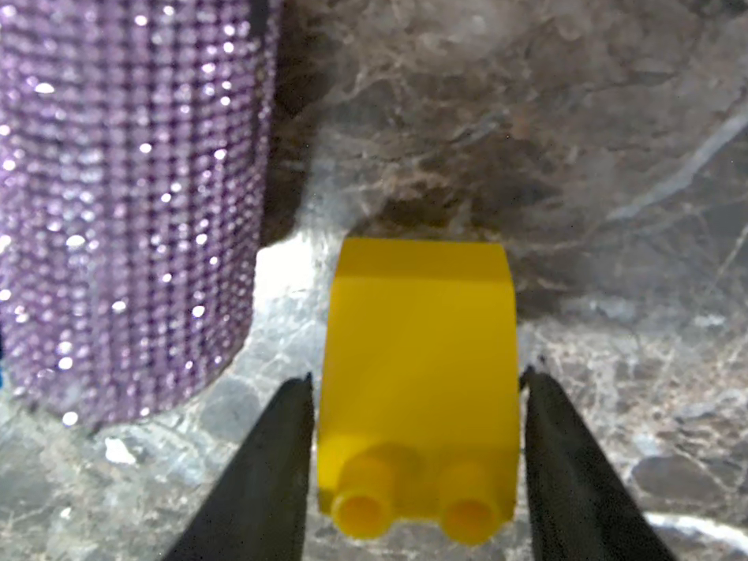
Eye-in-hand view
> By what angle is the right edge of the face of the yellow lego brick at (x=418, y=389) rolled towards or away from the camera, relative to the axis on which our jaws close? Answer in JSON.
{"direction": "none", "degrees": 0}
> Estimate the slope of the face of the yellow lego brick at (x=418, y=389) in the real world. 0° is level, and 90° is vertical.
40 degrees
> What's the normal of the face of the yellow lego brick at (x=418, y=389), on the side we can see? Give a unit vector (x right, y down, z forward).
x=-0.06, y=-0.10, z=-0.99
